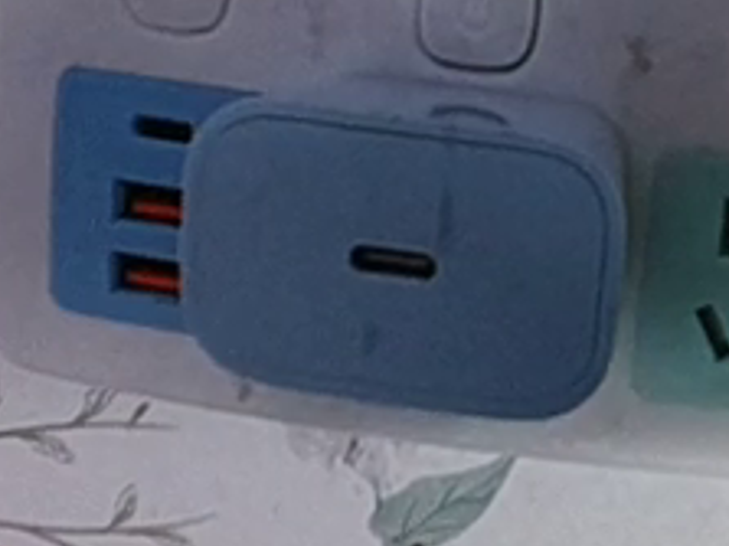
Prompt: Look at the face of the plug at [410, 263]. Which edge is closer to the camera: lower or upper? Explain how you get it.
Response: Normal (right, down, forward): [-0.24, 0.22, -0.95]
Result: upper

